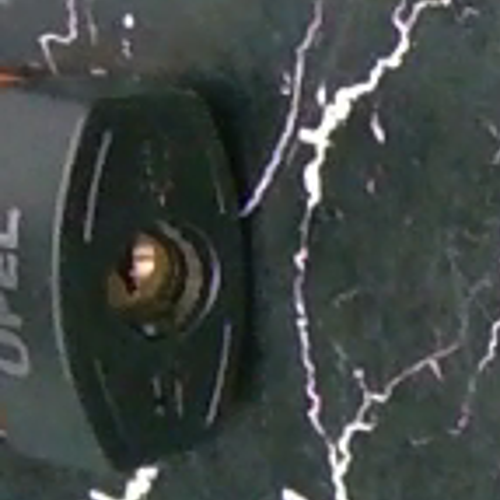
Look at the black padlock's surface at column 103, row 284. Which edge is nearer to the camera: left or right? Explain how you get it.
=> Normal (right, down, forward): (0.67, 0.17, -0.72)
Result: Left
